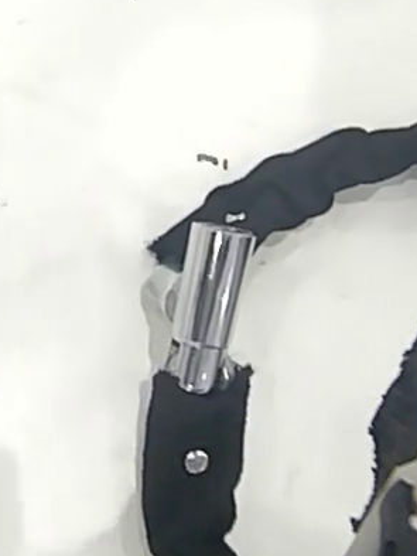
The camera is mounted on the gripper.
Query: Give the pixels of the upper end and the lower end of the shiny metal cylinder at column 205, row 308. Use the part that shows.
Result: column 222, row 225 and column 188, row 391
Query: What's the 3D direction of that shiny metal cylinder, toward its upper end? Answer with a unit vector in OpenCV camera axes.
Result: x=0.19, y=-0.98, z=-0.03
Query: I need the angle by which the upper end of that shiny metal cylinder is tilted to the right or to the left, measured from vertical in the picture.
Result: right by 11°
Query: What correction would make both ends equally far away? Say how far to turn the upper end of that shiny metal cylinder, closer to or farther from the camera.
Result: turn it farther from the camera by 5°
